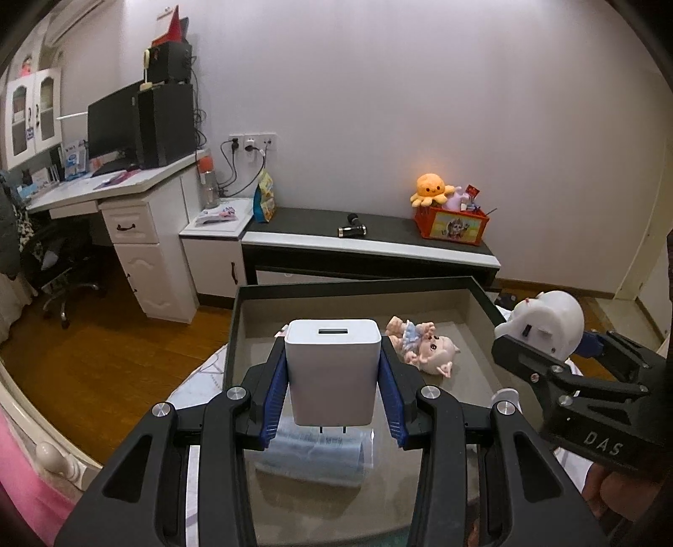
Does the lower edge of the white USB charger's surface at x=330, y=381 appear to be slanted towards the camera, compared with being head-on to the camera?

no

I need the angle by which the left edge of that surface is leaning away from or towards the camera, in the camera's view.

0°

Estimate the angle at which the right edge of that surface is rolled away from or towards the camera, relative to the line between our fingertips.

towards by 1°

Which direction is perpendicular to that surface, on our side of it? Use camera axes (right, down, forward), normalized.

(0.02, 0.25, -0.97)

